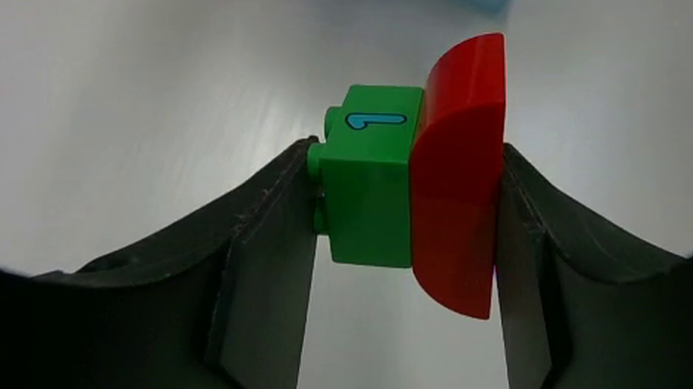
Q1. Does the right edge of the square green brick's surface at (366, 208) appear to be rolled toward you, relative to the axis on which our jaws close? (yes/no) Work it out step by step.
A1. Normal (right, down, forward): [-0.27, 0.61, -0.74]
Line between the fingertips: [0.99, 0.00, -0.14]
Result: Yes.

